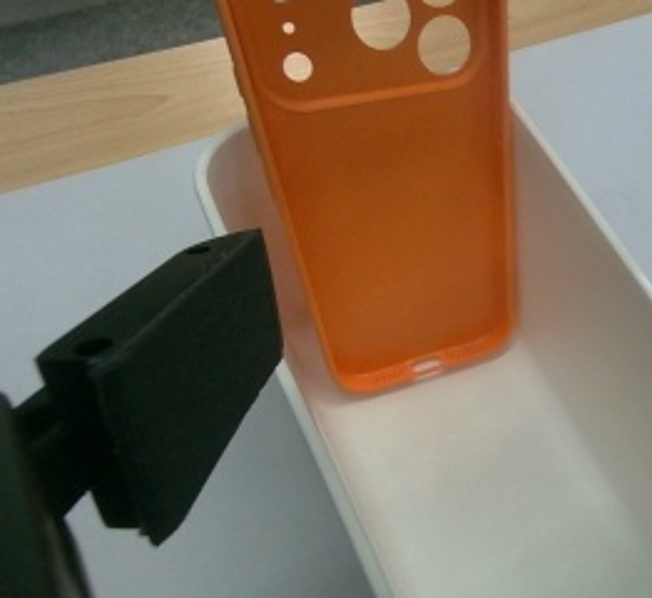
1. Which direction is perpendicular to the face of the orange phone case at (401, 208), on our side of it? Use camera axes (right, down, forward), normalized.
[0.09, 0.54, -0.83]
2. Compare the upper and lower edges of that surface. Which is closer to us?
the upper edge
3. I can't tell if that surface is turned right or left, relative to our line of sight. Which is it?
right
